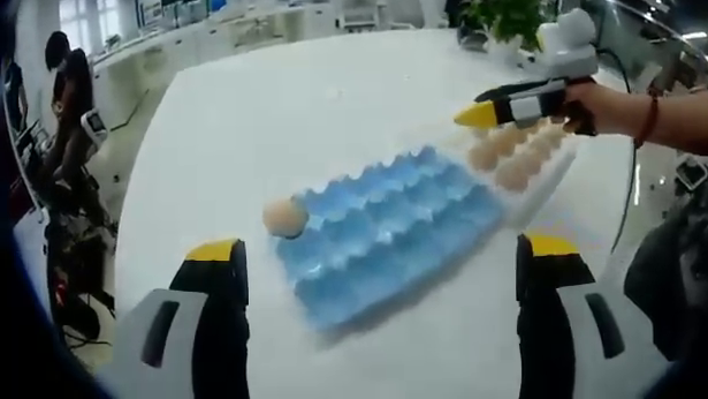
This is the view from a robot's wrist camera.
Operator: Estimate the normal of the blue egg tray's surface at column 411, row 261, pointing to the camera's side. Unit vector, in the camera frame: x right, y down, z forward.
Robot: (-0.01, -0.61, -0.79)
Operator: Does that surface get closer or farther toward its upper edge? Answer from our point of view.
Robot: Farther
